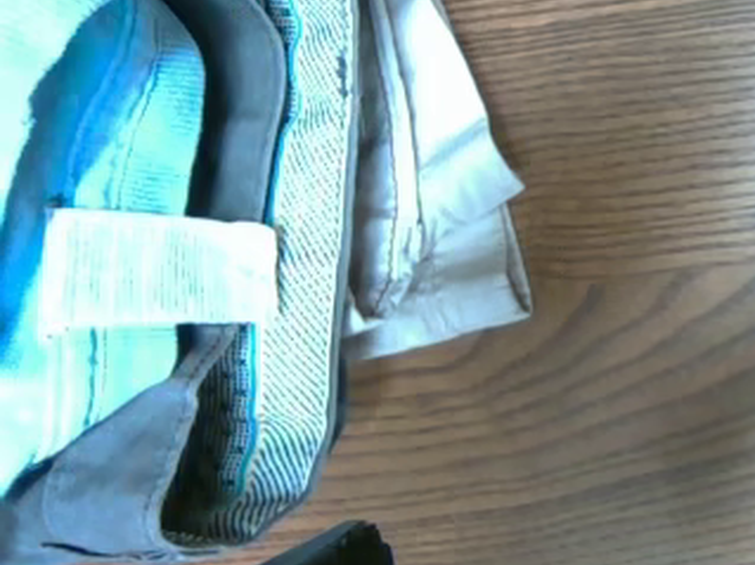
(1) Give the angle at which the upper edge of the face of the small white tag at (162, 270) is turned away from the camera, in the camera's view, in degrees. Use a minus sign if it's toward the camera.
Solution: 0
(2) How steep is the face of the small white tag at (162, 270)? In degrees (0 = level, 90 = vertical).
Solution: 59°
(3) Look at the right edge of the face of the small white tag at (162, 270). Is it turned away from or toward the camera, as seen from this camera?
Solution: away
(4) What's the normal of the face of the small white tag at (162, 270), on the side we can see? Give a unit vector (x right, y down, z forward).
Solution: x=0.53, y=0.01, z=-0.85
